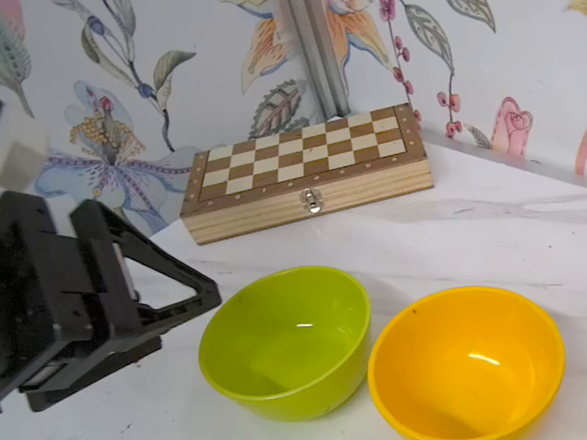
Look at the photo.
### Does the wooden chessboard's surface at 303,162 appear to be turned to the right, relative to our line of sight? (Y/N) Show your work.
Normal (right, down, forward): x=-0.33, y=-0.81, z=-0.49
Result: N

